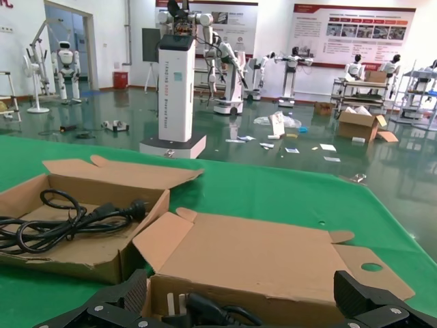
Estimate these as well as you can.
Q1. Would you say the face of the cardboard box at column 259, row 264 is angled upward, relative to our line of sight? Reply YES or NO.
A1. YES

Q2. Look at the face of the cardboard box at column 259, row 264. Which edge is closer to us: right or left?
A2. Left

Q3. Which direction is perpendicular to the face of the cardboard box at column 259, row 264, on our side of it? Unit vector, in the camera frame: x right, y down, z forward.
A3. x=0.09, y=-0.99, z=-0.13

